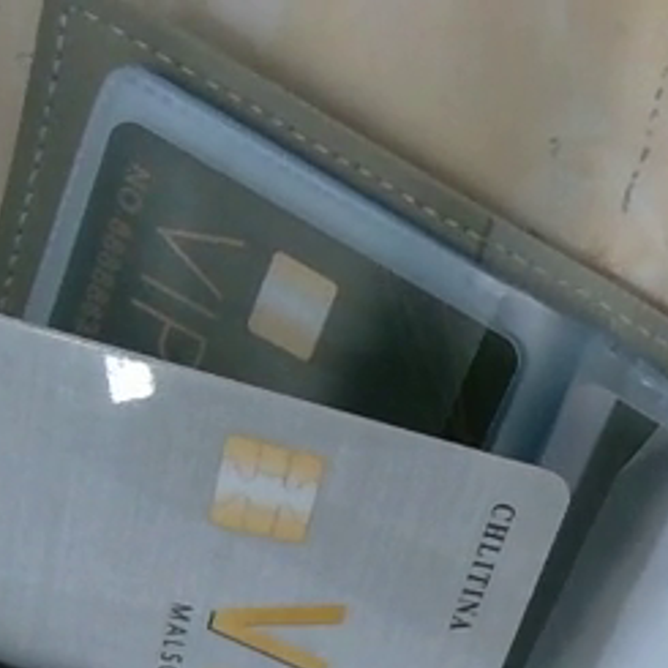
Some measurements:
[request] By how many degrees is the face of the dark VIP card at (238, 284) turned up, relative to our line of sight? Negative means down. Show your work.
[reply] Normal (right, down, forward): [-0.49, 0.05, -0.87]
Result: -2
